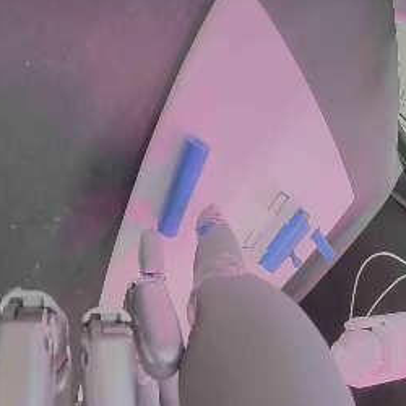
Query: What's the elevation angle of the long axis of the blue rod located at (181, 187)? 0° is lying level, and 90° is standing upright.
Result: 1 deg.
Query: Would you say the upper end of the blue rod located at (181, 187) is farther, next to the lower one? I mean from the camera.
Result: Nope.
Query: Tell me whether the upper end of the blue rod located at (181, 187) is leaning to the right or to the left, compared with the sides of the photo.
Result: Right.
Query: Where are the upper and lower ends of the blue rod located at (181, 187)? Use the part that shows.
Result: (200, 140) and (163, 235)
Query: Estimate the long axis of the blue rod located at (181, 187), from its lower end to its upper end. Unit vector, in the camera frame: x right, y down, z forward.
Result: x=0.45, y=-0.80, z=-0.39
